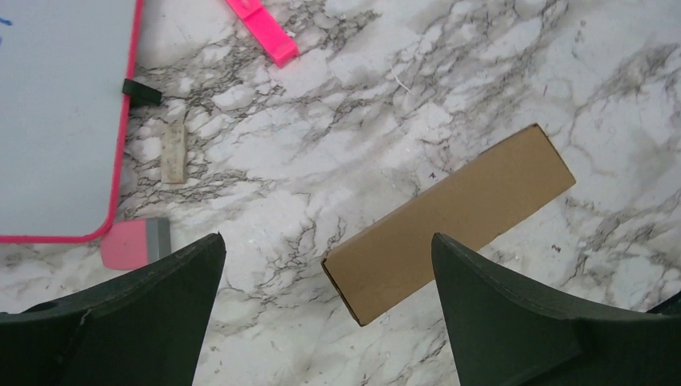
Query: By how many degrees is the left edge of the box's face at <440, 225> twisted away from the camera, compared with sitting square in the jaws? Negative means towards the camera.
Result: -1
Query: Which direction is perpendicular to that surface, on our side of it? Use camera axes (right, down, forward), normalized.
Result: (0.02, -0.11, -0.99)
